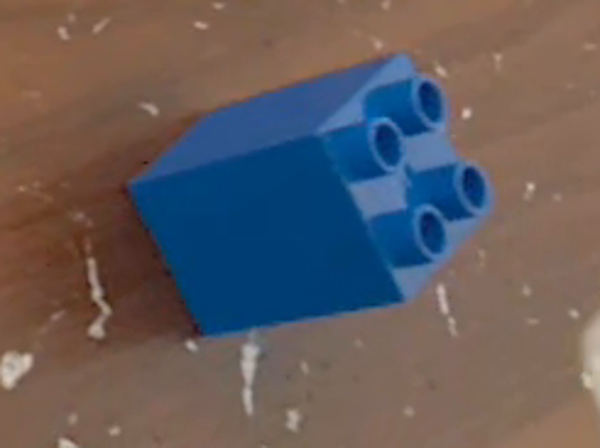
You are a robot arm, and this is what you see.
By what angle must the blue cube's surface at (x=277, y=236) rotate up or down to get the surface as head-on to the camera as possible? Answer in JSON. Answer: {"turn": "up", "degrees": 30}
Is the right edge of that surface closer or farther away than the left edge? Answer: Closer.
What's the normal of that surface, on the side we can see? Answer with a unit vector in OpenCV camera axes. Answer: x=-0.37, y=0.46, z=-0.81
